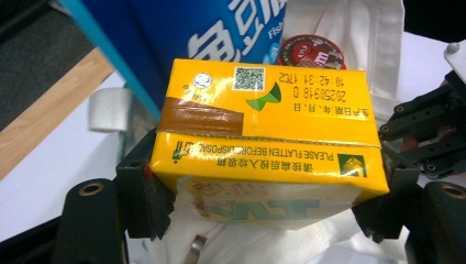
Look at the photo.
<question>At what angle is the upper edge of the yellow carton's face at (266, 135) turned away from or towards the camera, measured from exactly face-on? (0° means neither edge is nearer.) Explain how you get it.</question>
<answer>Normal (right, down, forward): x=-0.02, y=-0.39, z=-0.92
Result: 22 degrees away</answer>
